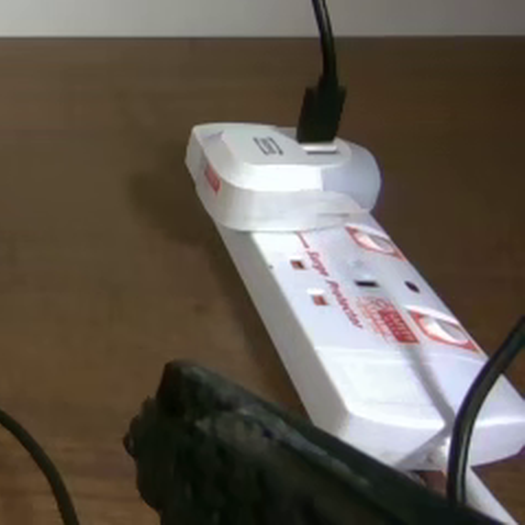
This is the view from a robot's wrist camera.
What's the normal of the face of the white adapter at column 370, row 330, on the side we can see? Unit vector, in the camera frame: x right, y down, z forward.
(0.23, -0.76, -0.61)
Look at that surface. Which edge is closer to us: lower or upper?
The lower edge.
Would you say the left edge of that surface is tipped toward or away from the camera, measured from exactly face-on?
Toward the camera.
